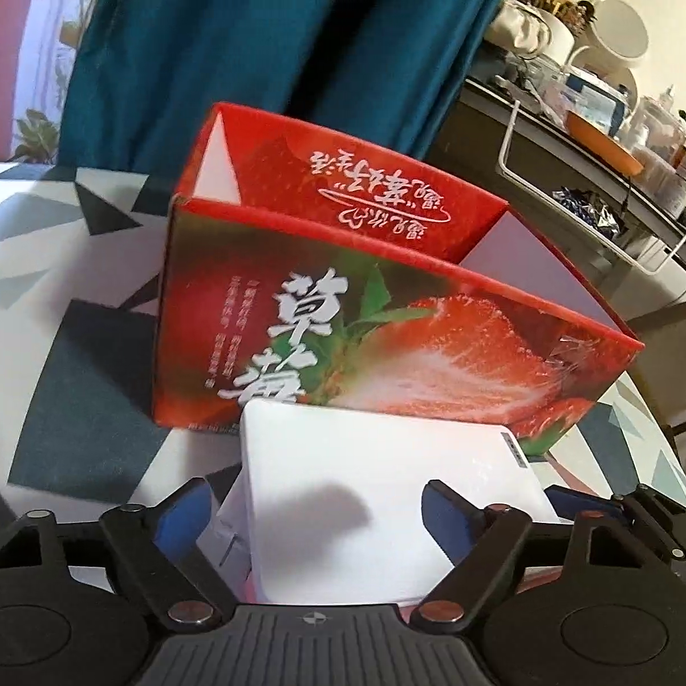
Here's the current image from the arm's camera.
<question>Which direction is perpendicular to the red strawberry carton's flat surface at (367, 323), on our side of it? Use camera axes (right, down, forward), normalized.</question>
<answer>[0.19, 0.65, -0.74]</answer>
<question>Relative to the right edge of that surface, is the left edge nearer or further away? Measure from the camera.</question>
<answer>Nearer.</answer>
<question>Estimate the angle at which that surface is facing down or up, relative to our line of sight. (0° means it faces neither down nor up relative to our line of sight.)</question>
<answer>39° down.</answer>
